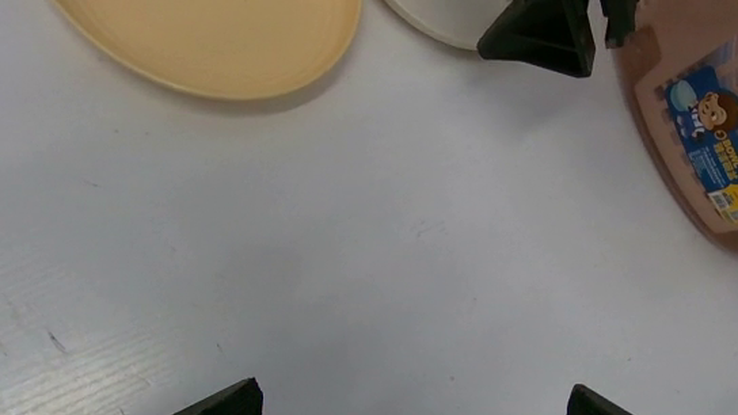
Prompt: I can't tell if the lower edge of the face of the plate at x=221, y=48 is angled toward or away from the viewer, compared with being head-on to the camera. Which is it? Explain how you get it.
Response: Normal (right, down, forward): [0.30, -0.37, -0.88]
Result: toward the viewer

